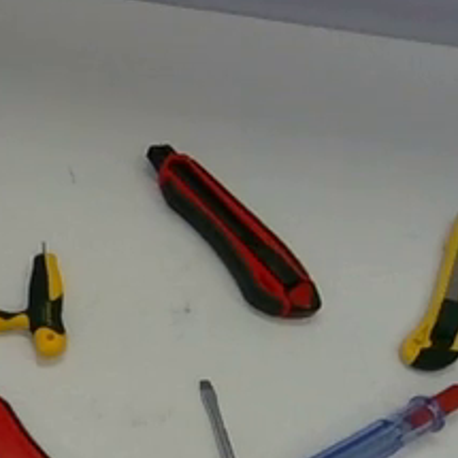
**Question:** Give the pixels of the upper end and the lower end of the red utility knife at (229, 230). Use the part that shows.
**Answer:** (152, 146) and (307, 316)

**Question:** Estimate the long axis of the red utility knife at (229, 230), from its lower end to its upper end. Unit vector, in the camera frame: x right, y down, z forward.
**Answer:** [-0.61, -0.69, 0.39]

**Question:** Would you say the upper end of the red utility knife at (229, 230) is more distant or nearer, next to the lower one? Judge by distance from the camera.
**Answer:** More distant

